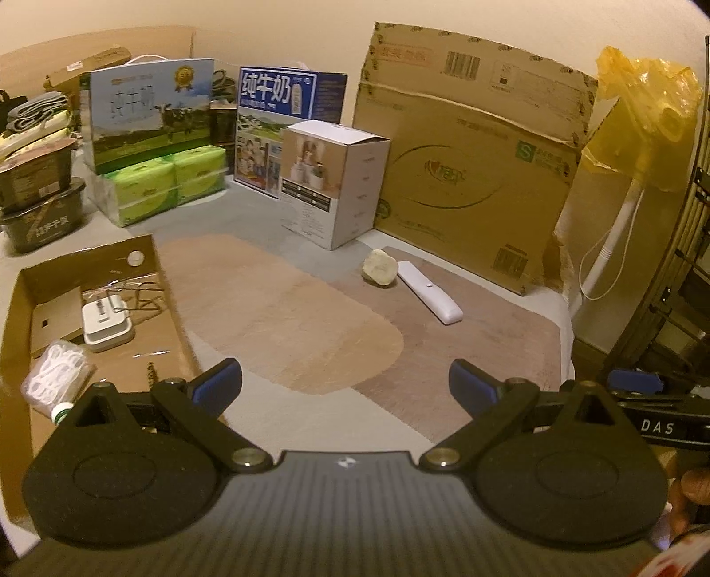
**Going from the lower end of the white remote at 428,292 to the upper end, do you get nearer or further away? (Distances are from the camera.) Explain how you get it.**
Ends: upper 398,261; lower 457,322
Axis, lower to upper (right, down, forward): x=-0.43, y=-0.58, z=0.69
Result: further away

